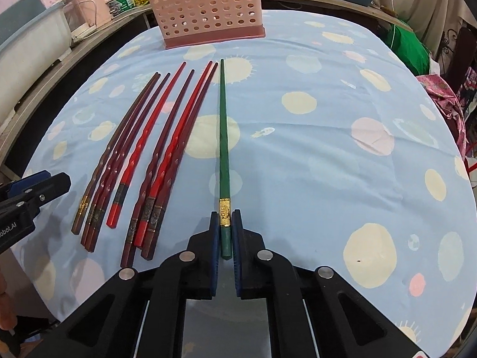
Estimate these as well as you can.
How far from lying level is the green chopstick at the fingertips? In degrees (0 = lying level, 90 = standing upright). 2°
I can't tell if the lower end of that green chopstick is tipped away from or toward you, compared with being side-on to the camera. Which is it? toward me
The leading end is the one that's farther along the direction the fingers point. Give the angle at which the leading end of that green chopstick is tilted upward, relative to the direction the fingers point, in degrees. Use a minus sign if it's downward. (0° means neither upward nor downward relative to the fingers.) 42
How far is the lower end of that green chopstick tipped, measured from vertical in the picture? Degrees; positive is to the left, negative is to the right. -1
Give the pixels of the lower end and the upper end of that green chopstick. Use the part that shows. column 226, row 259 and column 222, row 59
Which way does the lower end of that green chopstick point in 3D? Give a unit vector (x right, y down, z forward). (0.06, 0.86, -0.50)
